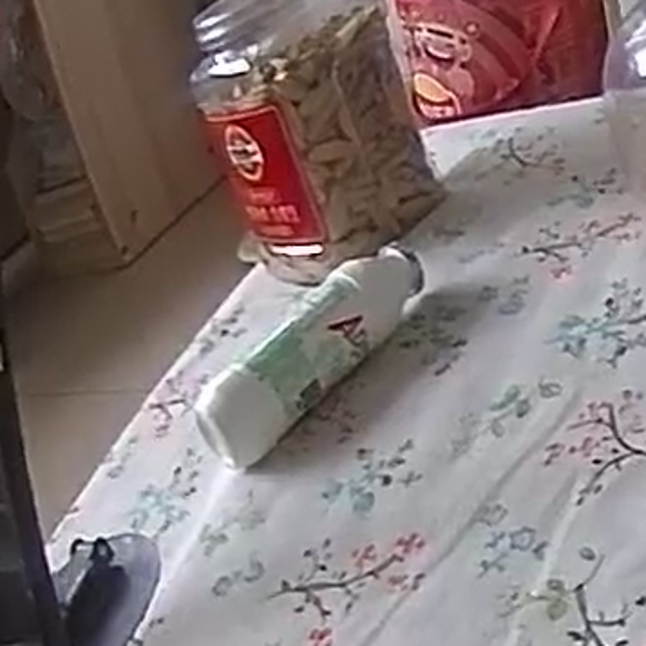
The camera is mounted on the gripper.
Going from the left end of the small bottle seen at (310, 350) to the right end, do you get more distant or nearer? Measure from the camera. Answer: More distant
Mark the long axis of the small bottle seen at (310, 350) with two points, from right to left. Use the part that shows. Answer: (416, 261) and (210, 445)
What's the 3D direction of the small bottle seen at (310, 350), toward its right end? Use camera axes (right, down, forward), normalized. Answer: [0.74, -0.56, 0.38]
